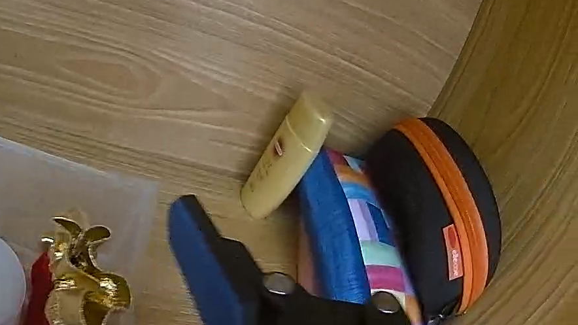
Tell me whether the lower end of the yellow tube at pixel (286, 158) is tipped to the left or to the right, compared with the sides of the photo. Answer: Left.
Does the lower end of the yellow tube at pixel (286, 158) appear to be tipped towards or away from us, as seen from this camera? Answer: Away.
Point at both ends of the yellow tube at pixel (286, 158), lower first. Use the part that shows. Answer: (247, 215) and (320, 100)
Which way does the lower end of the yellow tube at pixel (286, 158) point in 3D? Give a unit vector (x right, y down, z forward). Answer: [-0.50, 0.73, 0.46]
